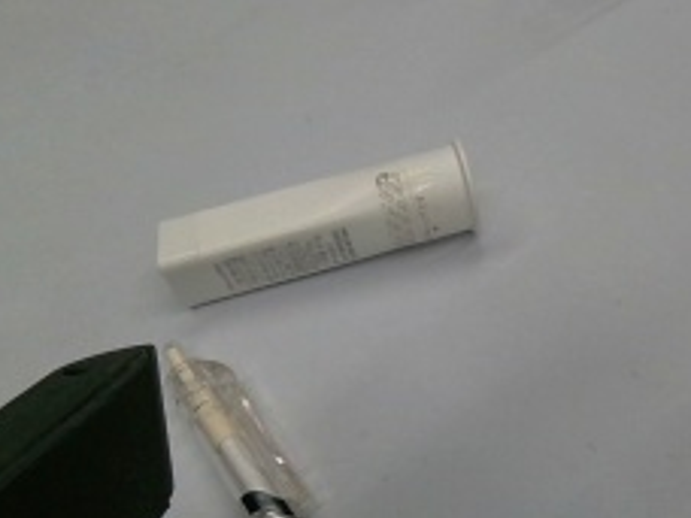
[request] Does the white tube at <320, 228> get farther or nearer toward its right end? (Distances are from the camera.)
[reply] nearer
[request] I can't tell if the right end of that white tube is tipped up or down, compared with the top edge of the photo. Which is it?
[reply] up
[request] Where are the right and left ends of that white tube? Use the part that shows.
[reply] <471, 184> and <161, 274>
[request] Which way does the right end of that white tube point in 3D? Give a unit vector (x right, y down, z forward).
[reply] (0.95, -0.28, -0.15)
